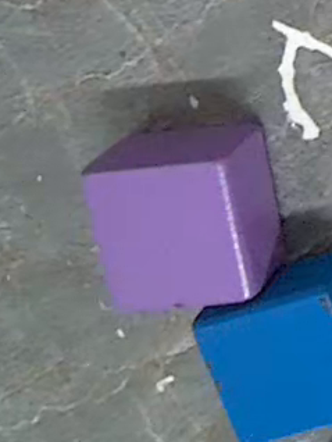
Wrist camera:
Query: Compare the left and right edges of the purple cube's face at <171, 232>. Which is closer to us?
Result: the right edge
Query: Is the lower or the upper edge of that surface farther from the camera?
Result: the lower edge
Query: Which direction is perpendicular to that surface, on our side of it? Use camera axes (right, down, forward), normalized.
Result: [-0.48, 0.49, -0.73]
